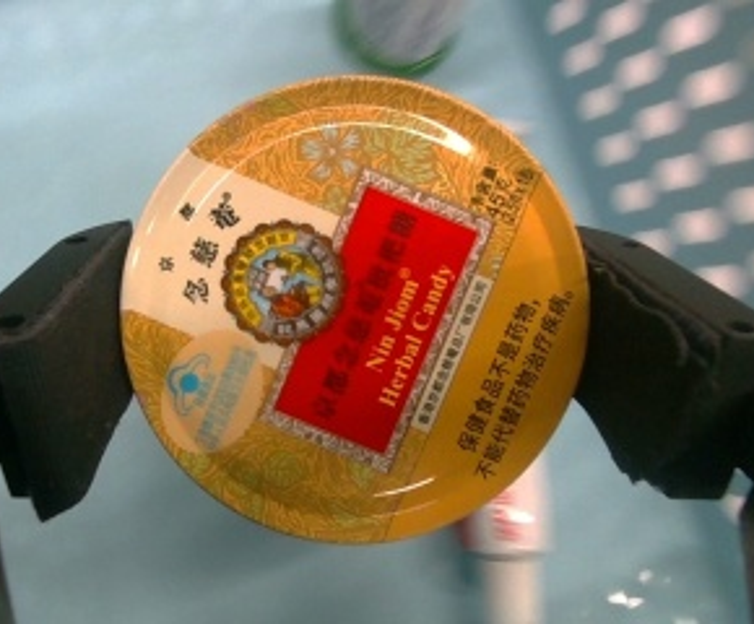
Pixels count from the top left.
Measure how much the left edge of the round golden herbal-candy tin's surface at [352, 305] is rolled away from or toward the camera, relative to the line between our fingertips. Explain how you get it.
Normal (right, down, forward): [0.13, 0.07, -0.99]
Line between the fingertips: [0.99, 0.00, 0.12]
Result: 0 degrees
